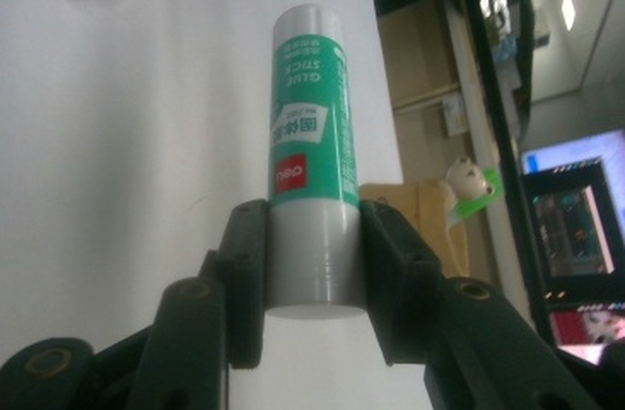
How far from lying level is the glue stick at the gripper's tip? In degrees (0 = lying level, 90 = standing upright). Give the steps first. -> Ends: upper [309, 5]; lower [315, 318]
Axis, lower to upper (right, down, forward): (-0.02, -0.92, 0.38)
Up: (0.87, -0.19, -0.45)
Result: 1°.
